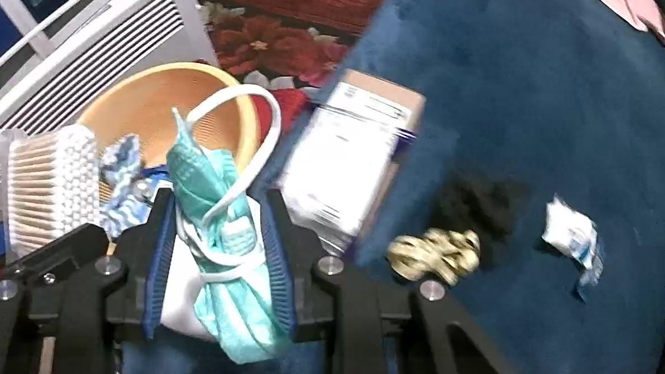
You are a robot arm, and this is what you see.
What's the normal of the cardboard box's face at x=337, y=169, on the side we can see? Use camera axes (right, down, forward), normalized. [0.11, -0.45, -0.89]
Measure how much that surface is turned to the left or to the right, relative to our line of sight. to the right by 8°
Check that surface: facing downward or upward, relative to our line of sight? upward
